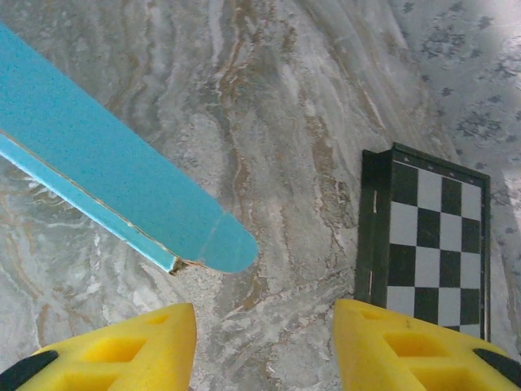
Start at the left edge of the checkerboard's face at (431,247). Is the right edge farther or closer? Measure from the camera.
Farther

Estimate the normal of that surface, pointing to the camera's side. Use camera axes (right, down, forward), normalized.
[0.48, -0.07, -0.87]

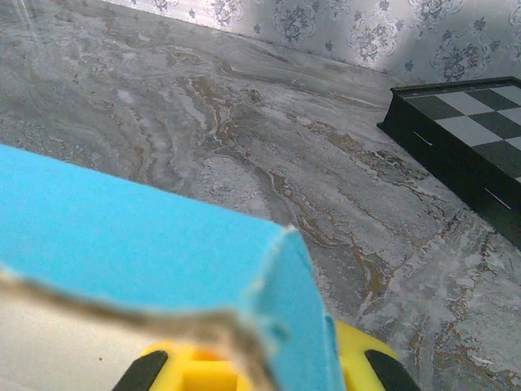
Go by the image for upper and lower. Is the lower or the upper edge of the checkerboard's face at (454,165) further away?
Lower

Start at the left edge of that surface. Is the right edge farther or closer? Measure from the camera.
Closer

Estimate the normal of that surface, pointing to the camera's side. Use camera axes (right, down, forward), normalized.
[-0.93, 0.20, -0.31]

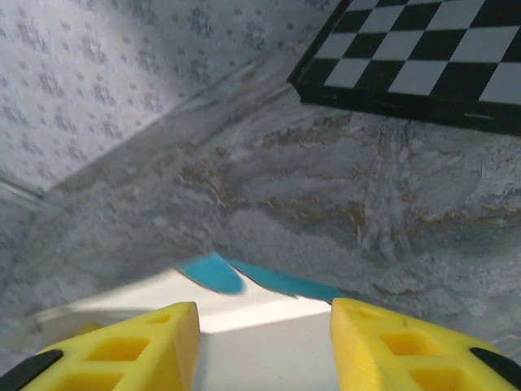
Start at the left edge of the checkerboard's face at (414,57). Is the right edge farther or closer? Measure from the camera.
Closer

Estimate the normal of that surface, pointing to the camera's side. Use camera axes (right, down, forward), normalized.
[-0.53, -0.46, -0.72]

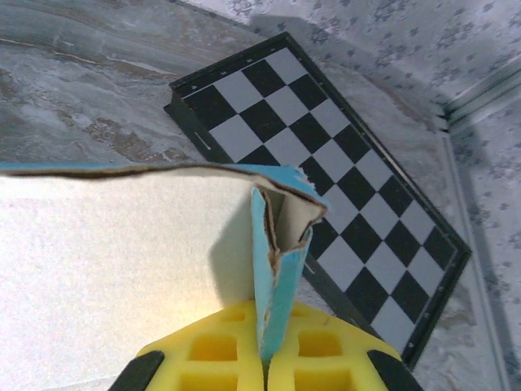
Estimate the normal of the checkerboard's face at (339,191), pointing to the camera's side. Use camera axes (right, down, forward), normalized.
[0.38, -0.34, -0.86]

